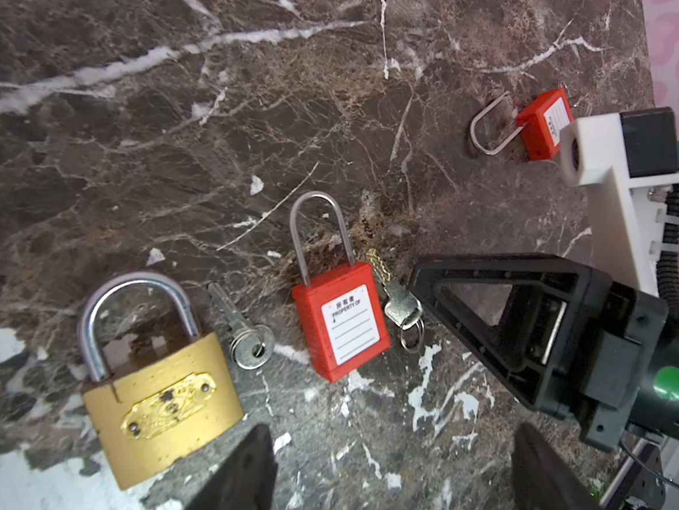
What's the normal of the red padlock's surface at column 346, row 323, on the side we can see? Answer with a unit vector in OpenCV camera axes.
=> (0.48, 0.04, -0.87)
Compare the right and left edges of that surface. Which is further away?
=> the right edge
